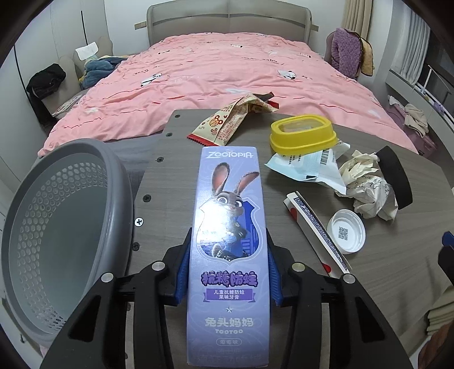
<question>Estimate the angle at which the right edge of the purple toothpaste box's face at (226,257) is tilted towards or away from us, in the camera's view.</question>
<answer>0 degrees</answer>
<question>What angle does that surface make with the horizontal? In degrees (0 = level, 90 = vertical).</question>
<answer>1 degree</answer>
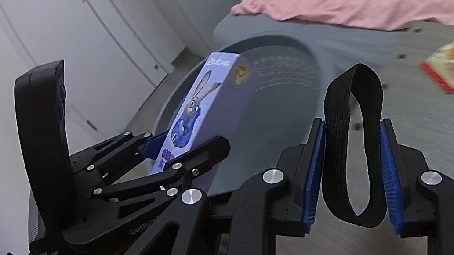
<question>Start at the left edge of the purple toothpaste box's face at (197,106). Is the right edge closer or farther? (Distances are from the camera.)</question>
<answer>Closer</answer>
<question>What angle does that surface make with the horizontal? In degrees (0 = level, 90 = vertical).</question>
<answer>9 degrees</answer>
